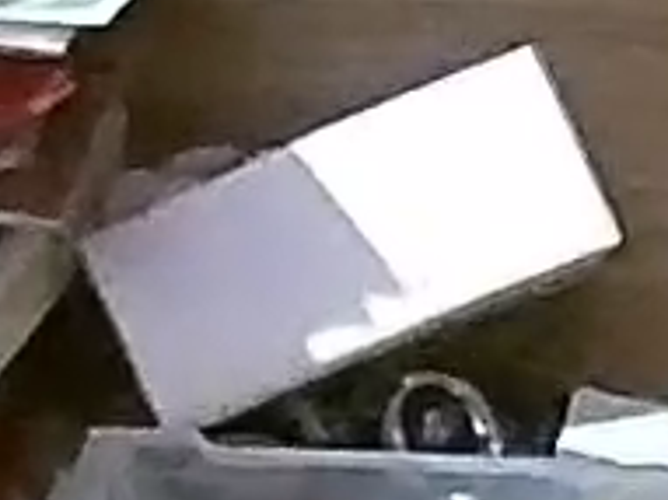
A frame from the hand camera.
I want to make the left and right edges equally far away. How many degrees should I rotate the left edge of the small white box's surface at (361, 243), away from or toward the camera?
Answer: turn it toward the camera by 3°
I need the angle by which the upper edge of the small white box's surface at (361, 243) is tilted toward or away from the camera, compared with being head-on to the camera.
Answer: away by 1°
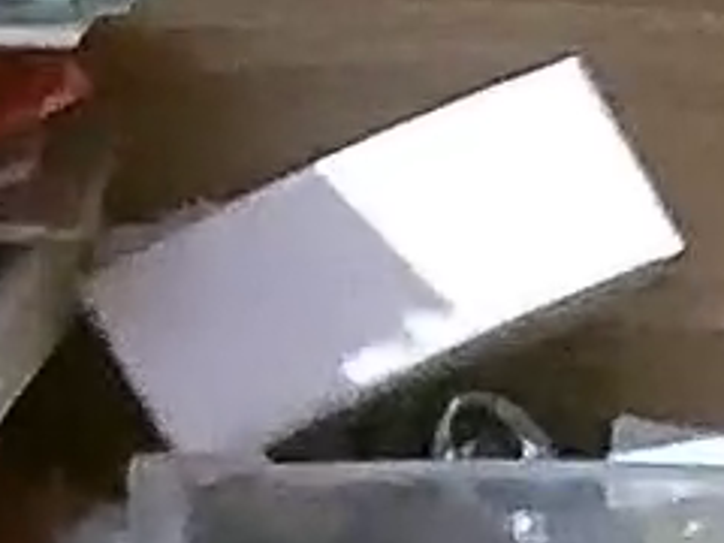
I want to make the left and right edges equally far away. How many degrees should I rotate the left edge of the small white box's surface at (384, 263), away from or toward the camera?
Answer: turn it away from the camera by 1°
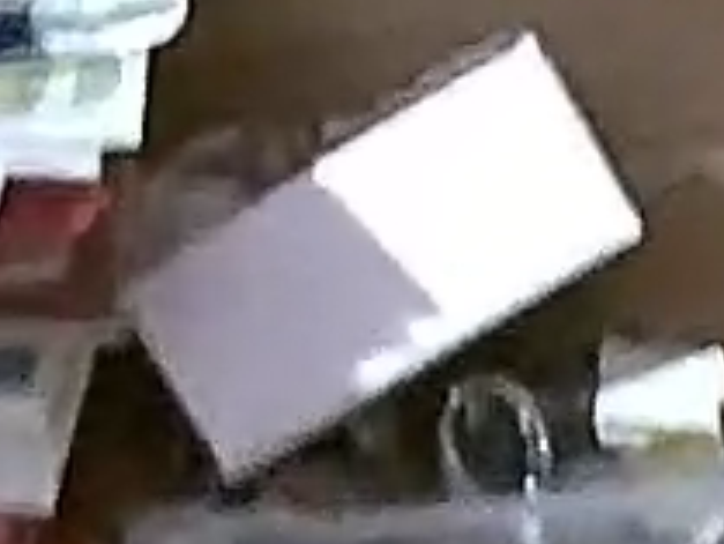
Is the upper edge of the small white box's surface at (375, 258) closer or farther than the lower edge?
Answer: closer
